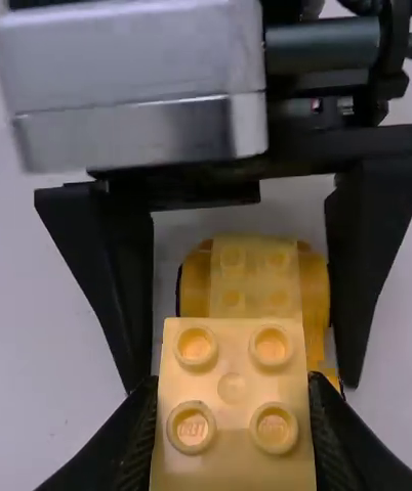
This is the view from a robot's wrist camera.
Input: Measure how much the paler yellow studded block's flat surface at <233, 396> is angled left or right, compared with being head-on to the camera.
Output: 0 deg
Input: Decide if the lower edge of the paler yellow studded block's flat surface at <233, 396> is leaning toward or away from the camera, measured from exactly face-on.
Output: toward
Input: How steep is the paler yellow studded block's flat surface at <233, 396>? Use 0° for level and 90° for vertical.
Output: 4 deg
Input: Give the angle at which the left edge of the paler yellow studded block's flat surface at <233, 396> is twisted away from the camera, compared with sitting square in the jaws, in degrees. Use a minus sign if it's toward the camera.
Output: 0
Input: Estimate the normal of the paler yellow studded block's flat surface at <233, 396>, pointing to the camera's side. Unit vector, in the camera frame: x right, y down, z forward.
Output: (-0.06, -0.51, -0.86)
